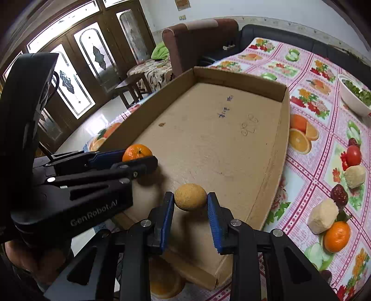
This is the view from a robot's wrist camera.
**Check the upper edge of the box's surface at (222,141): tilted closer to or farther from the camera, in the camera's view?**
Farther

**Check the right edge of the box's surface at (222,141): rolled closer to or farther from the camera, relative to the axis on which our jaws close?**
Closer

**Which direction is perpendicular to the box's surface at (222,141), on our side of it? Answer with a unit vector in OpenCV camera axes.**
[-0.20, -0.61, -0.77]

